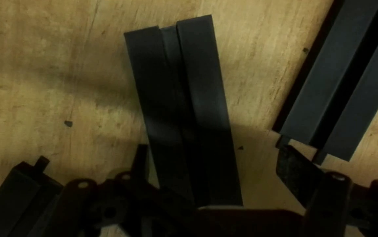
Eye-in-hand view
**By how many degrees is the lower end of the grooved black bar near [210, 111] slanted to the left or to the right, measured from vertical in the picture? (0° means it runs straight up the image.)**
11 deg to the right.

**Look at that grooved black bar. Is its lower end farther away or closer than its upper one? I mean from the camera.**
Farther away.

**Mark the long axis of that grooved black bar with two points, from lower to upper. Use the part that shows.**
[228, 205] and [193, 17]

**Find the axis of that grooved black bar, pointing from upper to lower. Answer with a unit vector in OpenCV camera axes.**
(0.20, 0.96, 0.18)

